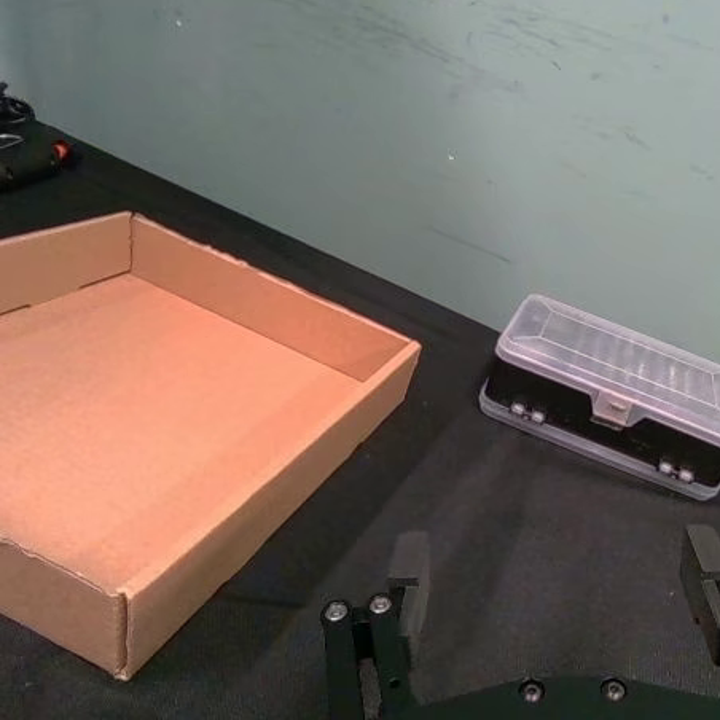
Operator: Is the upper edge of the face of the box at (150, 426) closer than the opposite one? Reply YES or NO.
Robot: NO
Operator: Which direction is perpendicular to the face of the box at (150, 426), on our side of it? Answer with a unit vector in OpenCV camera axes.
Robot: [0.20, -0.82, -0.53]
